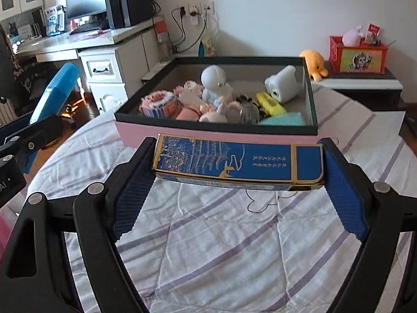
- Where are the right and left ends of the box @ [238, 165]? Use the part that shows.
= [323, 167] and [153, 156]
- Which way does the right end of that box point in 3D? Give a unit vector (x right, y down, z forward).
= x=0.98, y=0.09, z=-0.15
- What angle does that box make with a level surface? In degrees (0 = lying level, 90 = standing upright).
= 7 degrees
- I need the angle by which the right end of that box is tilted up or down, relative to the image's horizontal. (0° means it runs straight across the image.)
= Down by 4 degrees
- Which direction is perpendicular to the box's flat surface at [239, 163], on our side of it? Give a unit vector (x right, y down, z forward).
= x=-0.12, y=-0.37, z=-0.92
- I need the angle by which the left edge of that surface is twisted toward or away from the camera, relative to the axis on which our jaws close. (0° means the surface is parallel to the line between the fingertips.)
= Away from the camera by 1 degree
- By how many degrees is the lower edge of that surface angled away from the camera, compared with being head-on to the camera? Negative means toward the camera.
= -20
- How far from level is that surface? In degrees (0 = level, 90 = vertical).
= 26 degrees
